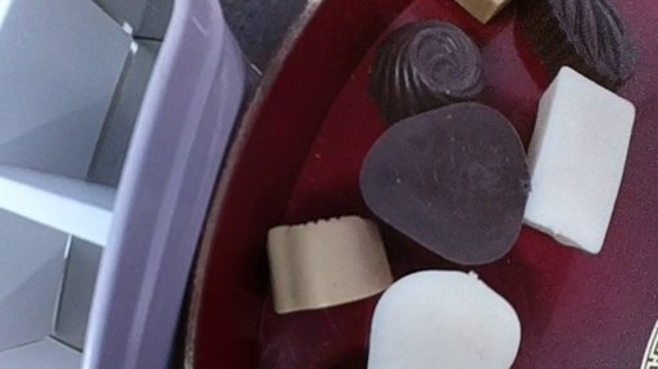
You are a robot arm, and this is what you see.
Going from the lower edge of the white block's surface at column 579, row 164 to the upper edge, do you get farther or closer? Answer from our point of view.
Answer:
Farther.
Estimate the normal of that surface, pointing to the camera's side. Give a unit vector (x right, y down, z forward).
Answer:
(-0.04, -0.13, -0.99)
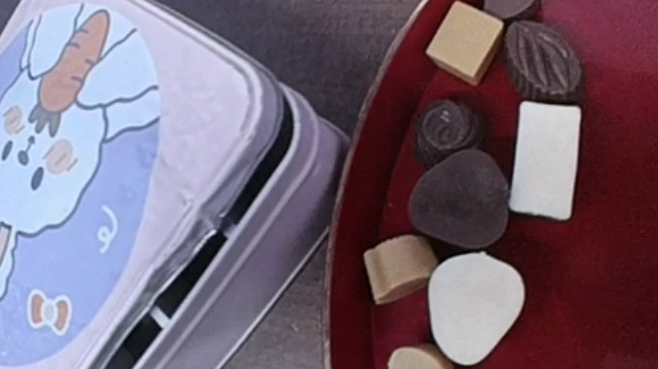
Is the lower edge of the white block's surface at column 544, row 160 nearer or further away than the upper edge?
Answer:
Nearer.
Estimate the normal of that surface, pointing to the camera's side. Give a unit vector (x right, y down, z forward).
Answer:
(-0.34, -0.20, -0.92)
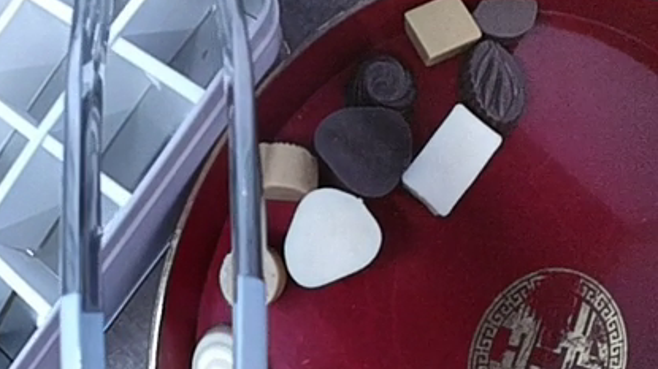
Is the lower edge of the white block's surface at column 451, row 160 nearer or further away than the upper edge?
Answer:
Nearer.
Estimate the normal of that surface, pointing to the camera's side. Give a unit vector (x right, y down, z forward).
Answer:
(0.02, -0.14, -0.99)
